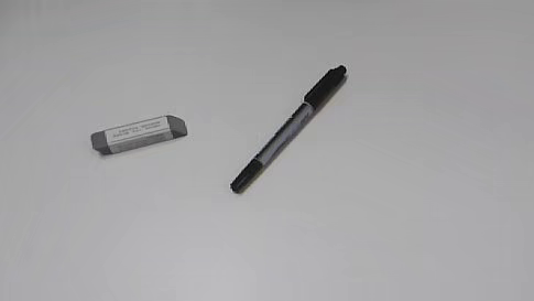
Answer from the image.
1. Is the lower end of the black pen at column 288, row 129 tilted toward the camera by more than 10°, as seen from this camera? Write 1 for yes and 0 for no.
1
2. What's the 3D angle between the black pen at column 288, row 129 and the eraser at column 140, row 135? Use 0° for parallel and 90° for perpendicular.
36°
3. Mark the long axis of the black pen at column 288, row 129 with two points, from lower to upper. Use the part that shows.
column 234, row 191 and column 343, row 66
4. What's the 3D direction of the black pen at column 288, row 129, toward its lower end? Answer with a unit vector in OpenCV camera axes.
x=-0.60, y=0.68, z=-0.42
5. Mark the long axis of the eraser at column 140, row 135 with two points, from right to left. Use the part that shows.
column 184, row 123 and column 93, row 147
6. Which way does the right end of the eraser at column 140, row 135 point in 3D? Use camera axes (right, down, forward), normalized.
x=0.95, y=-0.29, z=0.11
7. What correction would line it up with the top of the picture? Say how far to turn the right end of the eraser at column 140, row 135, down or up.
turn it 15° down
